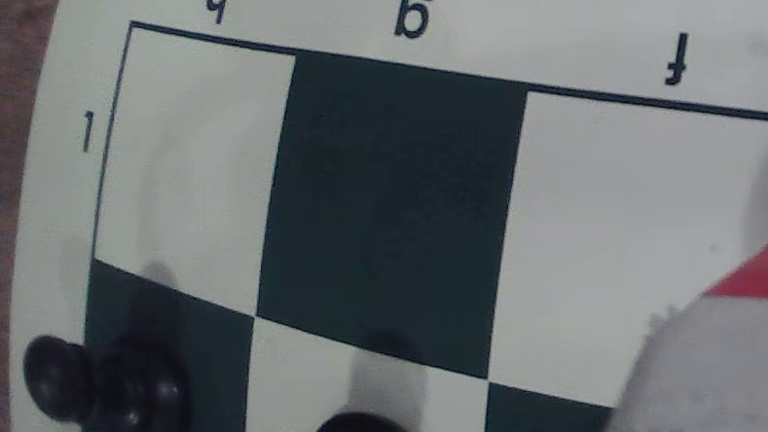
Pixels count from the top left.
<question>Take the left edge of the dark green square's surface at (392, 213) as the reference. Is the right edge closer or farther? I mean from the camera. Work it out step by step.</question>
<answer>Normal (right, down, forward): [-0.44, -0.16, -0.88]
Result: closer</answer>
